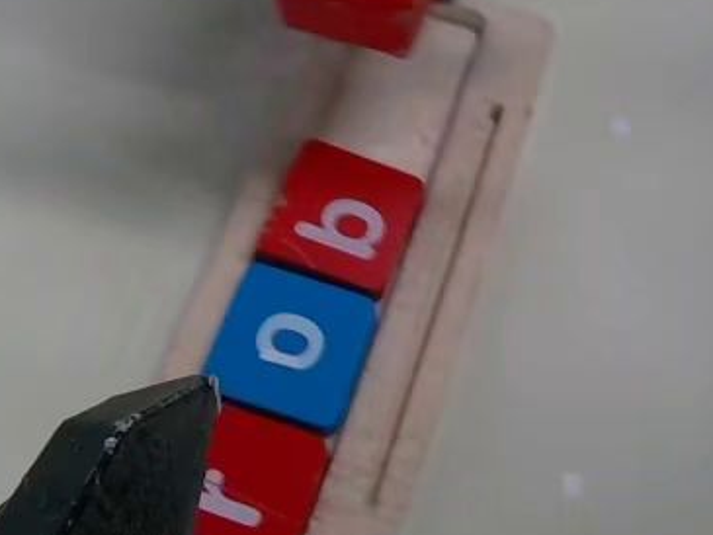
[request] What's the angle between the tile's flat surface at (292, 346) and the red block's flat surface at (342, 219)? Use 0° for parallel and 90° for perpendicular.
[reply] 1°.
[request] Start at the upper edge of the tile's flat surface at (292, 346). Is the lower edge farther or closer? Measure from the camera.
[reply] Closer.
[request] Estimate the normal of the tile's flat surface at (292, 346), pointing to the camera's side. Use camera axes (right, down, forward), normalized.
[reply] x=0.01, y=-0.42, z=-0.91
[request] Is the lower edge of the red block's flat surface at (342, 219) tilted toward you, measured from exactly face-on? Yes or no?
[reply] Yes.
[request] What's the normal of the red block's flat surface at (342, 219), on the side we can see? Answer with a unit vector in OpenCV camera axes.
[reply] x=0.03, y=-0.42, z=-0.91
